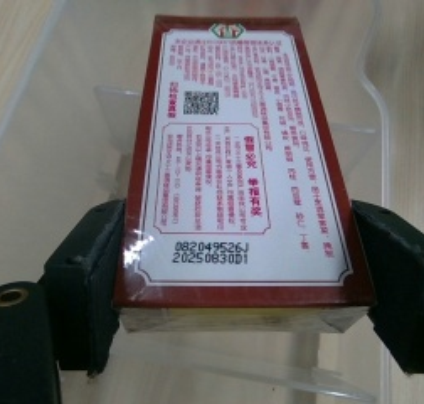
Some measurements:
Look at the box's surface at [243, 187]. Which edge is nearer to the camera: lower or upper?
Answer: the lower edge
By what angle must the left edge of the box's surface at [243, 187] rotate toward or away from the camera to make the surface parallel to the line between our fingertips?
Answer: 0 deg
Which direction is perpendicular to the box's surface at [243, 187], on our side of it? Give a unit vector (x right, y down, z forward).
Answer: [0.02, -0.55, -0.84]
